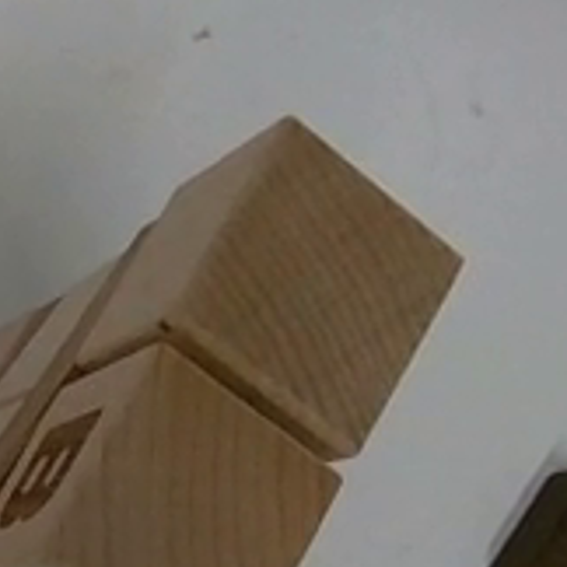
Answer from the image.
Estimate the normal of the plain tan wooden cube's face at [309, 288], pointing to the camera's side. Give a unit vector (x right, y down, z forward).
x=0.49, y=-0.21, z=-0.85

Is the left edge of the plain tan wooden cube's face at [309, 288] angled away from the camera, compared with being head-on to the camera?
no

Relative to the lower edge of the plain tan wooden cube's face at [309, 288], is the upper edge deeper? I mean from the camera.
yes

